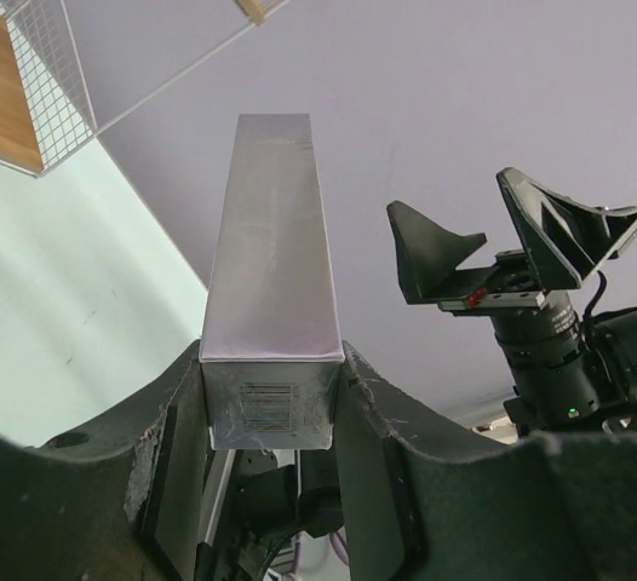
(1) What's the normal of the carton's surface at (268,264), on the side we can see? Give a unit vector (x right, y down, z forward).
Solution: (0.06, -0.75, -0.66)
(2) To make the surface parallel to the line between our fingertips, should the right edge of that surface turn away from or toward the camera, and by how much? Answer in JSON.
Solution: {"turn": "toward", "degrees": 1}
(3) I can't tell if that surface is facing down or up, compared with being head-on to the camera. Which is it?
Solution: Up
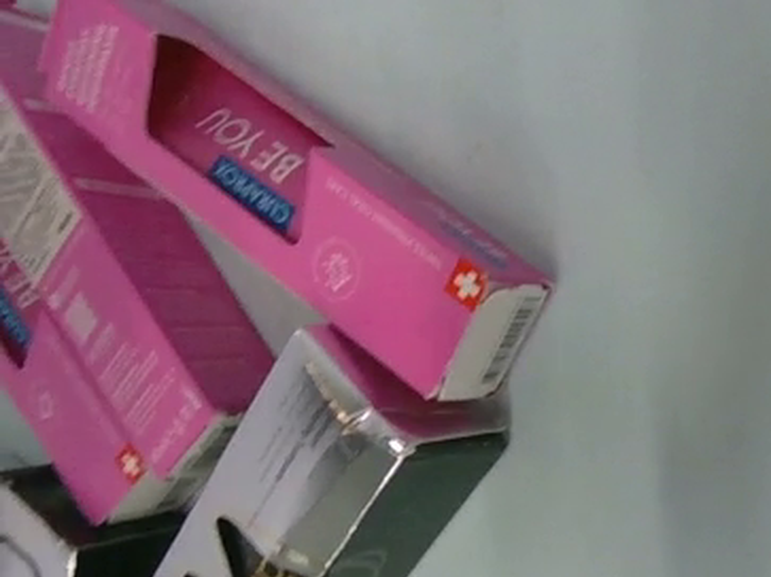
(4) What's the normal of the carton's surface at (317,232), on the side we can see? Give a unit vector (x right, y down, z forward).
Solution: (-0.64, -0.05, -0.77)
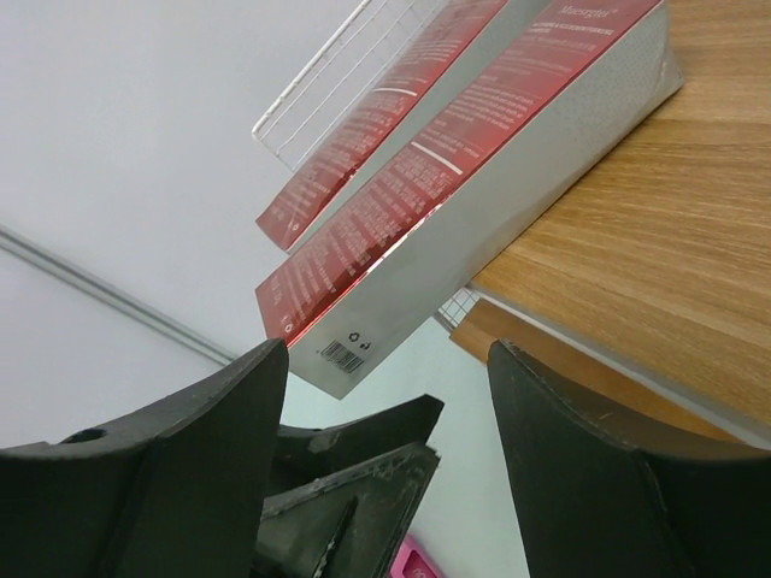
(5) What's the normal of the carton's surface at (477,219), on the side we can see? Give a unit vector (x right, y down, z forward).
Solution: (0.35, 0.50, -0.79)
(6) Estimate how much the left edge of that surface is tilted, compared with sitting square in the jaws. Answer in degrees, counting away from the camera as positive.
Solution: -21
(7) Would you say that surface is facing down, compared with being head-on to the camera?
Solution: Yep
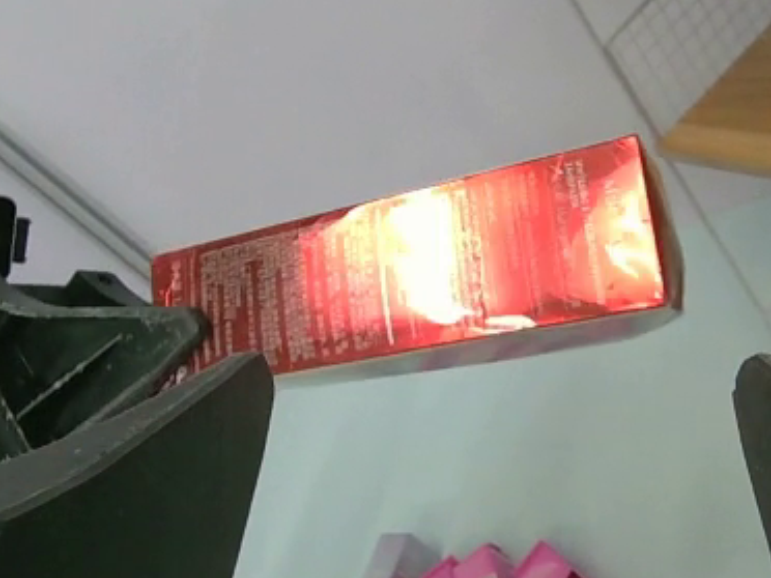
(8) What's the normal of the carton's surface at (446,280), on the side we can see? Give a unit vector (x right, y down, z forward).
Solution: (-0.47, -0.17, -0.87)
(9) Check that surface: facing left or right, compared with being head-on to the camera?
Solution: Left
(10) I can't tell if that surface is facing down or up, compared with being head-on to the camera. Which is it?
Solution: Up
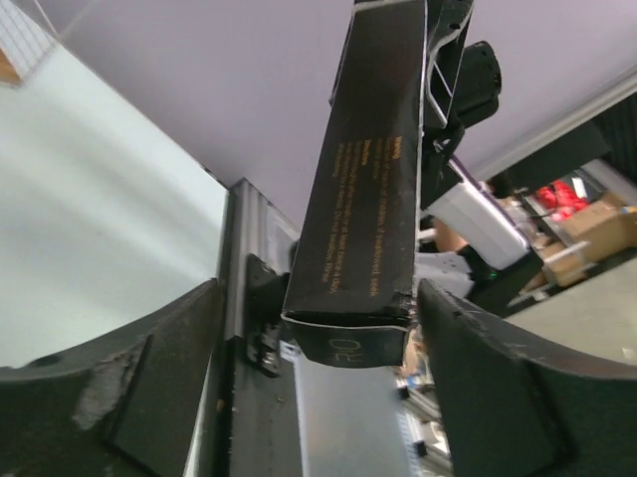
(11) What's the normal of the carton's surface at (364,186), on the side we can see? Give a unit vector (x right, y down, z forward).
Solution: (-0.19, -0.55, -0.81)
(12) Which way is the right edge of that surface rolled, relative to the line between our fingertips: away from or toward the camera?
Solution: Toward
